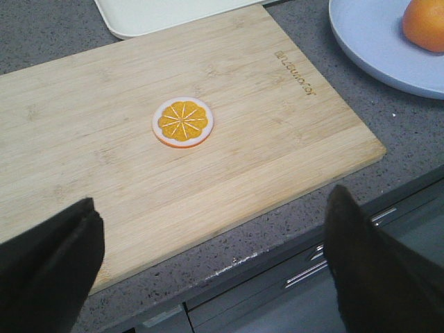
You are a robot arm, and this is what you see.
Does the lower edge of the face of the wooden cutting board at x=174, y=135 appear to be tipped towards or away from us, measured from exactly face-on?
towards
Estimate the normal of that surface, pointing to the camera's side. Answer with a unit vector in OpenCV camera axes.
(0.04, -0.49, -0.87)
